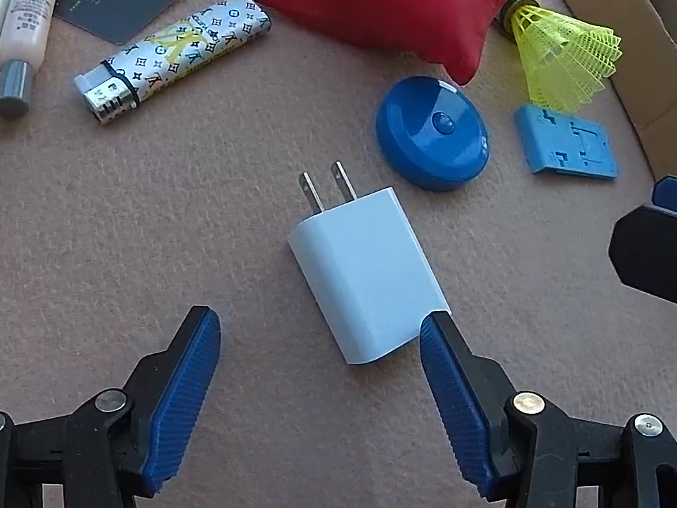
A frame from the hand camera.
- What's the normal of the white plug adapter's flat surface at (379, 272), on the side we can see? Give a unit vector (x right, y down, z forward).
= [0.30, -0.18, -0.94]
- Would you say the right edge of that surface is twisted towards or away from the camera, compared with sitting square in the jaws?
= away
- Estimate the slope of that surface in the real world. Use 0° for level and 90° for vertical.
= 4 degrees
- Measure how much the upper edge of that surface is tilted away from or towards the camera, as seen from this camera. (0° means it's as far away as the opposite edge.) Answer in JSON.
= {"direction": "away", "degrees": 9}
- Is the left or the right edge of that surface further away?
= the right edge
